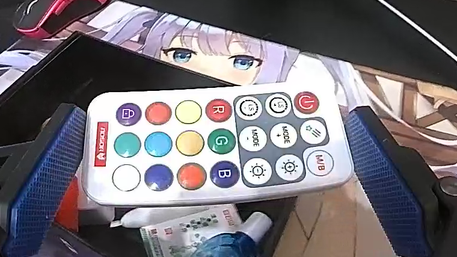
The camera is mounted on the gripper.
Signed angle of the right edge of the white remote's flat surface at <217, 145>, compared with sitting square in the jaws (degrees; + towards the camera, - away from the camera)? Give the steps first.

Normal (right, down, forward): (0.03, -0.40, -0.92)
Line between the fingertips: (1.00, 0.00, 0.04)
Result: 0

